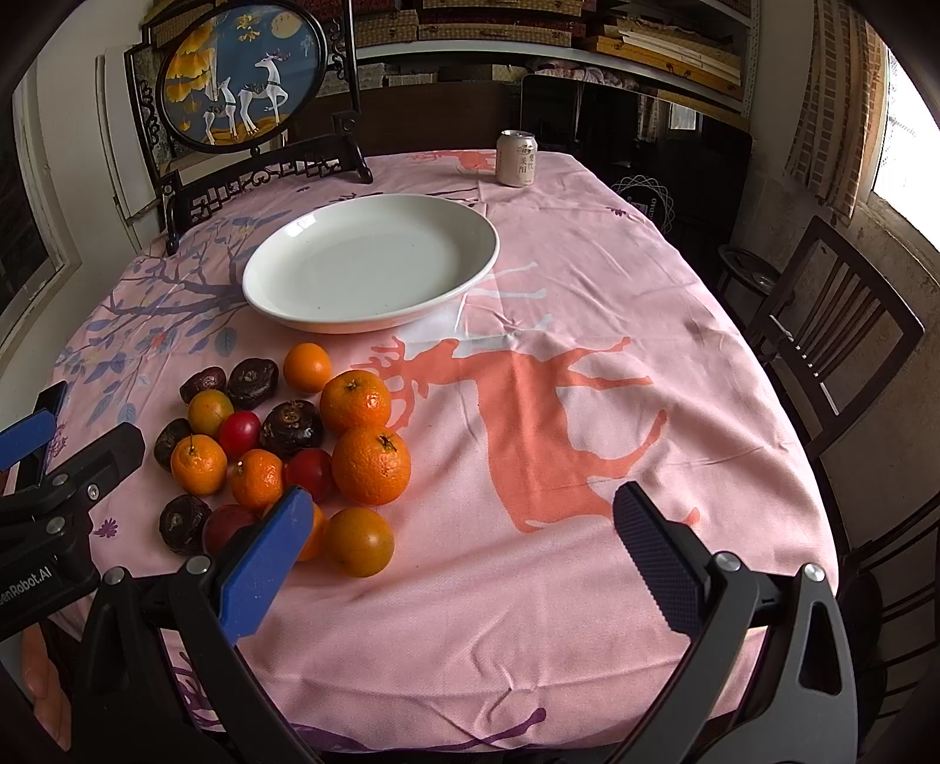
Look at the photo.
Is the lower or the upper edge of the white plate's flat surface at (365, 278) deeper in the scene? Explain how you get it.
Normal (right, down, forward): [0.03, -0.63, -0.78]
Result: the upper edge
